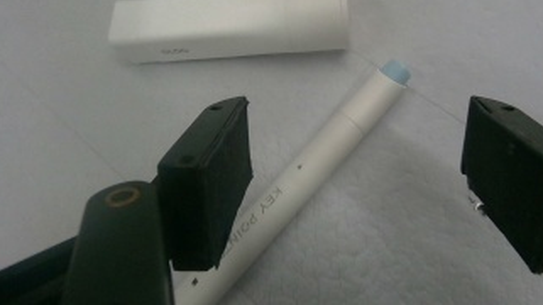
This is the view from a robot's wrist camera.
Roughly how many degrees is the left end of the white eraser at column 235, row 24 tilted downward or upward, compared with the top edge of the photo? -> 5 degrees down
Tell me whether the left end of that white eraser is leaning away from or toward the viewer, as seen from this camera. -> away
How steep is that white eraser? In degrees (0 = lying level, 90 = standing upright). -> 2 degrees
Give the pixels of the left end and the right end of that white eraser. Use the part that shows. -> column 108, row 36 and column 348, row 14
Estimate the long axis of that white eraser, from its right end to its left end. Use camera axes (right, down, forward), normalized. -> x=-0.97, y=0.05, z=0.22
